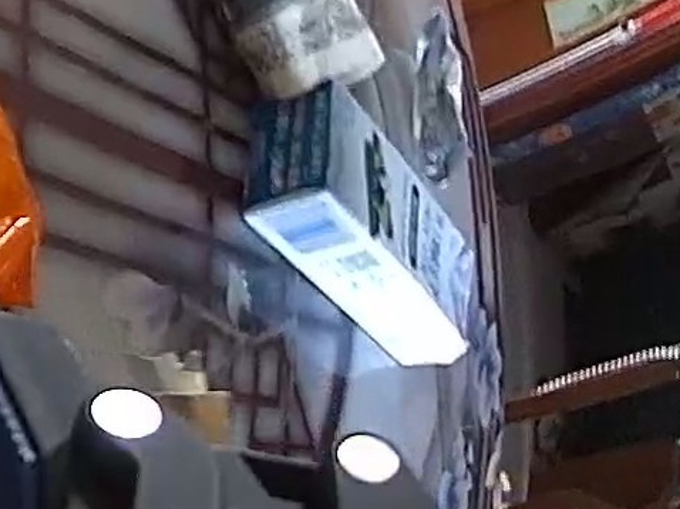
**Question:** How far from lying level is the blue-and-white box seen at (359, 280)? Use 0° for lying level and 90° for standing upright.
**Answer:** 0 degrees

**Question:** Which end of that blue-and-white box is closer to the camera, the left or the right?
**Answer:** Left

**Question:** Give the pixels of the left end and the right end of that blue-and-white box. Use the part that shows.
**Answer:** (263, 188) and (450, 373)

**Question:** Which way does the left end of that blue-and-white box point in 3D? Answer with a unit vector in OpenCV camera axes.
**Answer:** [-0.48, -0.43, -0.76]

